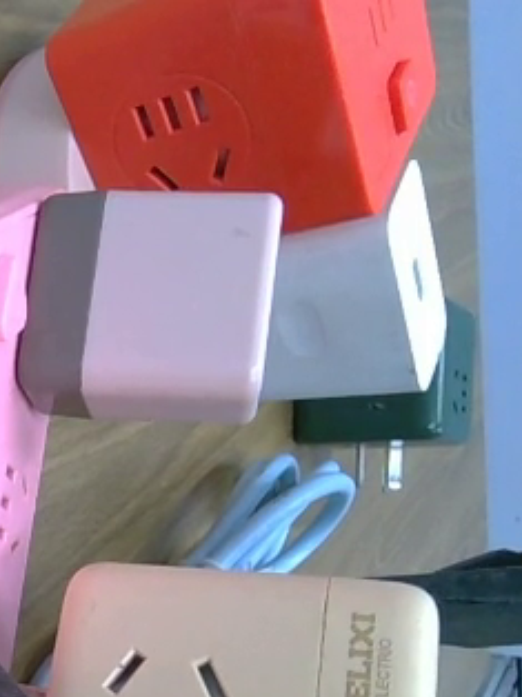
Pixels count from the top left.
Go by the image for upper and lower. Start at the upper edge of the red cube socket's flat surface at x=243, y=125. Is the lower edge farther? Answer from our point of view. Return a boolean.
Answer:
True
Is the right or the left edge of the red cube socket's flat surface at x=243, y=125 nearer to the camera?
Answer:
Right
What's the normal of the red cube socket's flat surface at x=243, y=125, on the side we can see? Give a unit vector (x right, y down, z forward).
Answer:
x=-0.22, y=0.60, z=-0.77
